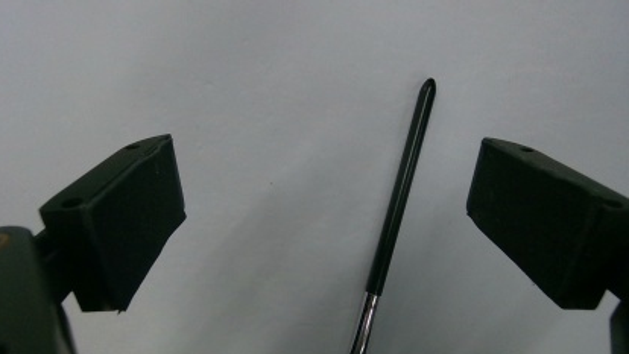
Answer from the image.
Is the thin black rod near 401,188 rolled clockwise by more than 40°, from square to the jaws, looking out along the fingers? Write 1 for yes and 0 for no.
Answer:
0
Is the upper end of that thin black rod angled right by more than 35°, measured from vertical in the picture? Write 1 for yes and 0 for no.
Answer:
0
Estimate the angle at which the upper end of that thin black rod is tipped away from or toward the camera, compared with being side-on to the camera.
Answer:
away by 5°
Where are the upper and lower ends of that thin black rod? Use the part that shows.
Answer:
430,79 and 372,293
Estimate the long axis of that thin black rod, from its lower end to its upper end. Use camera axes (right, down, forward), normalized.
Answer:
[0.27, -0.96, 0.04]
